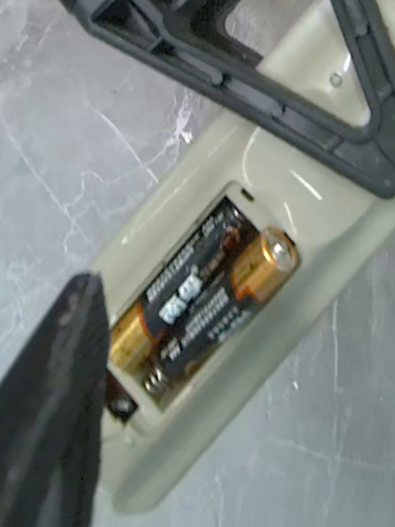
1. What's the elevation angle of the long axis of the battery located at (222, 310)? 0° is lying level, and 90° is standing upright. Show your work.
Ends: upper (289, 238); lower (147, 390)
Axis, lower to upper (right, down, forward): (0.64, -0.59, -0.49)
Up: (0.12, -0.18, -0.98)
Result: 42°
